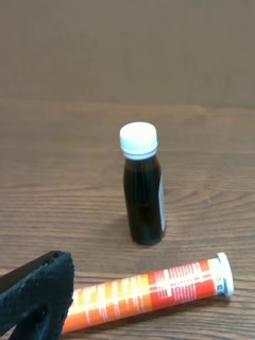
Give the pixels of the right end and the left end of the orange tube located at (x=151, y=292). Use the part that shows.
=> (x=230, y=272) and (x=60, y=314)
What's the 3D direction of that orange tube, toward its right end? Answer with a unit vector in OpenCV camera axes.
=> (0.98, -0.16, -0.06)
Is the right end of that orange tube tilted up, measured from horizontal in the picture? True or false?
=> True
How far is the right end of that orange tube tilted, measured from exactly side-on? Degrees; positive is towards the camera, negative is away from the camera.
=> 3
